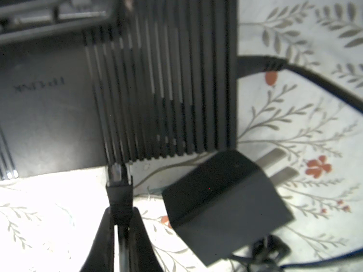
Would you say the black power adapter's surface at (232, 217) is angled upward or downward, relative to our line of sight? down
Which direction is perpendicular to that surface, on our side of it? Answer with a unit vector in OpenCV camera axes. [0.30, 0.35, -0.89]
